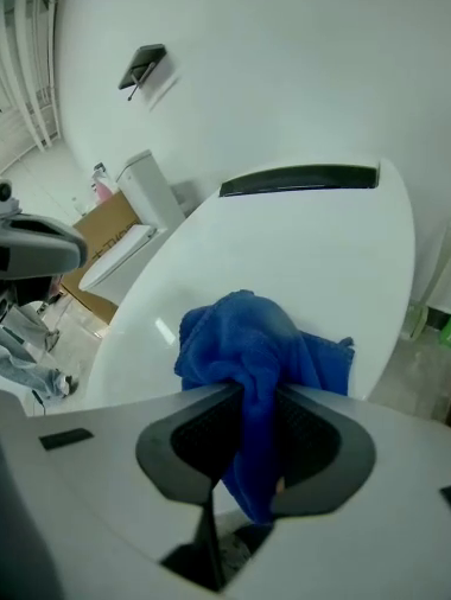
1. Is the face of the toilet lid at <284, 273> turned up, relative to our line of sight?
yes
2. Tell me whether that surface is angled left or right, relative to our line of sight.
left
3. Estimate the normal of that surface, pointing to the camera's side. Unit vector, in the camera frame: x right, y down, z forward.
[-0.51, -0.50, -0.70]
